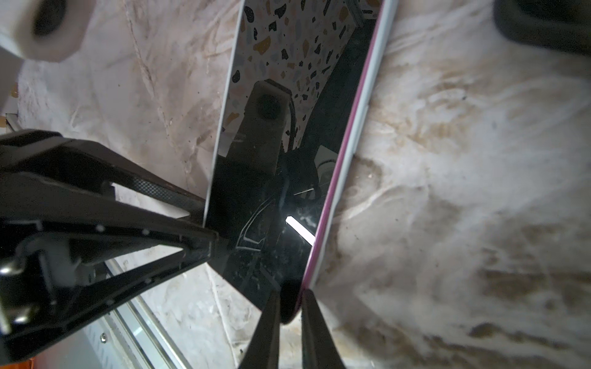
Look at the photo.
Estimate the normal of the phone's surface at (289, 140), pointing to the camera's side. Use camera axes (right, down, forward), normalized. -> x=-0.42, y=0.04, z=-0.91
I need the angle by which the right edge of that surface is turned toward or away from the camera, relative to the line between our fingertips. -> 26 deg toward the camera
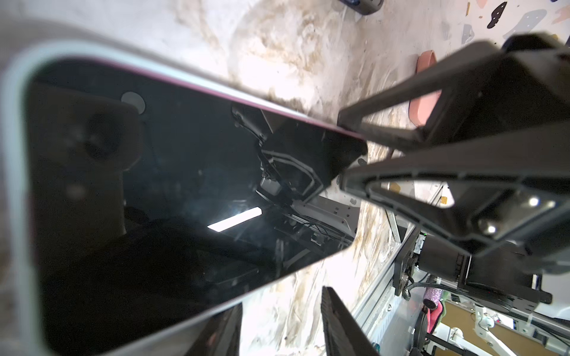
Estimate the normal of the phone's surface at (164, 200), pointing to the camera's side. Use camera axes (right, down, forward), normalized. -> x=0.70, y=0.12, z=-0.70
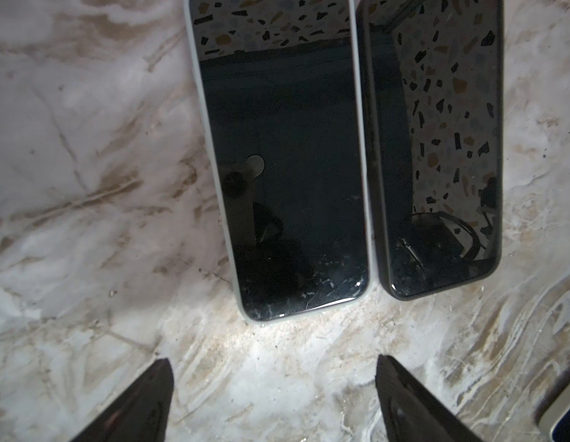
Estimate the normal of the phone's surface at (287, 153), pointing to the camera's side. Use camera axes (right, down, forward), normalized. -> x=0.20, y=0.13, z=-0.97
